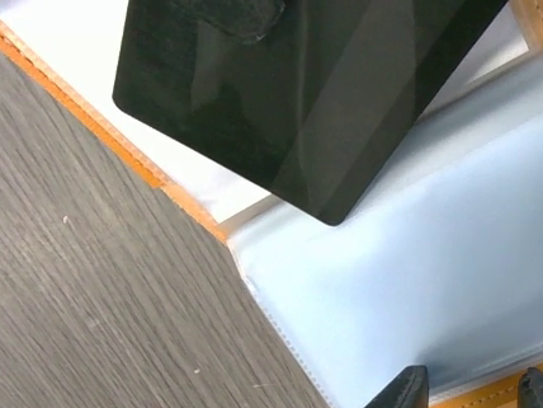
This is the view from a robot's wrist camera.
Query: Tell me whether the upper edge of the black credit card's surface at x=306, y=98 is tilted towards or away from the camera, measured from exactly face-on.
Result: Towards
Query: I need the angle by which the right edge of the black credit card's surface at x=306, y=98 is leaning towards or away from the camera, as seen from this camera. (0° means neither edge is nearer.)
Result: Towards by 12 deg
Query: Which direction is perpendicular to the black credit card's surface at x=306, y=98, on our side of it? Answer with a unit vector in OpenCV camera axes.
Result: x=-0.25, y=0.42, z=-0.87
